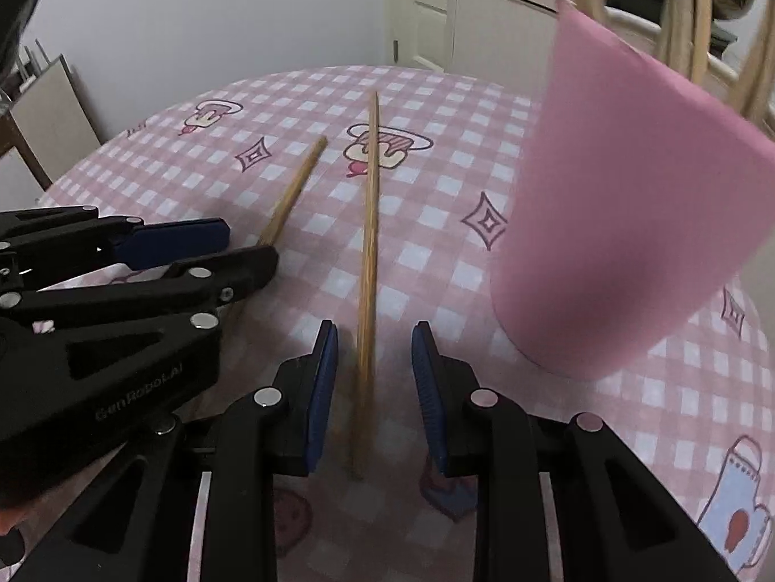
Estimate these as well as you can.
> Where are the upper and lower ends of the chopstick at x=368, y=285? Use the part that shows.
x=376, y=91 and x=361, y=478
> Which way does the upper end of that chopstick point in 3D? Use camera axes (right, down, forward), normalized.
[0.00, -0.86, 0.51]
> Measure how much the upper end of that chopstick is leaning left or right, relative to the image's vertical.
Right by 2 degrees.
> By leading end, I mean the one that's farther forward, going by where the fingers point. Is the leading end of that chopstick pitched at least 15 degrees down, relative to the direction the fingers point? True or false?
False.
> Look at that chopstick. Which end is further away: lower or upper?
Upper.
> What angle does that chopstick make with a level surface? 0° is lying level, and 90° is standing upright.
0 degrees.
